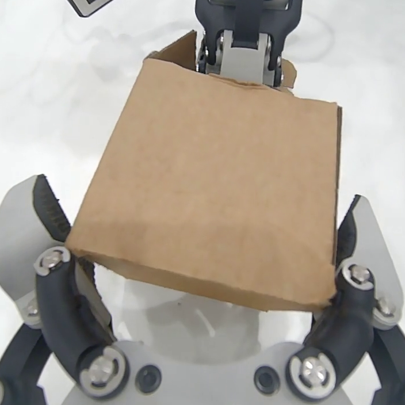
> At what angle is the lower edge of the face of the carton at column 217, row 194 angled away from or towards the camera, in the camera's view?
towards by 24°
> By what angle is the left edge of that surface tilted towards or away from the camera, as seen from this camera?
towards by 6°
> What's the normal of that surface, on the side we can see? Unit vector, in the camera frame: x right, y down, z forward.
(0.05, -0.37, -0.93)
